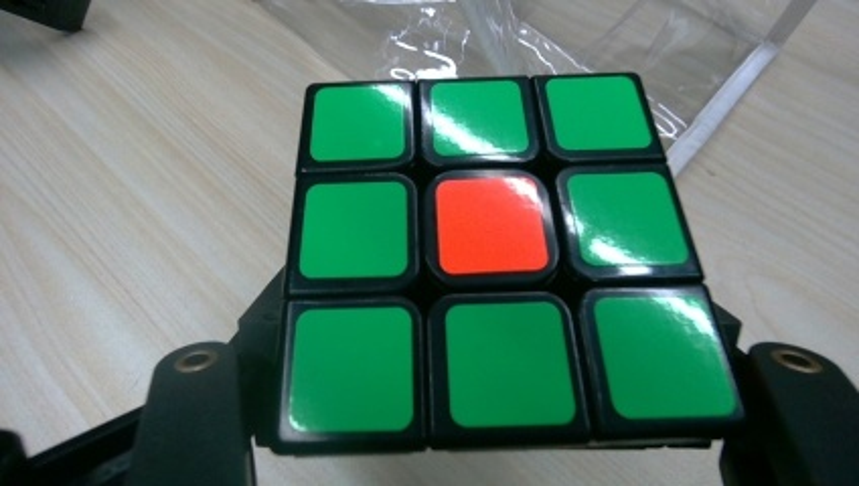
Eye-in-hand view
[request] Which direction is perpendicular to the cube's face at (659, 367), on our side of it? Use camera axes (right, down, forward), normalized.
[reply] [-0.02, -0.43, -0.90]
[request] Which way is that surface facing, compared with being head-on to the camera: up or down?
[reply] Up
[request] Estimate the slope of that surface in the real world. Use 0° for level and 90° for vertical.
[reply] 4°
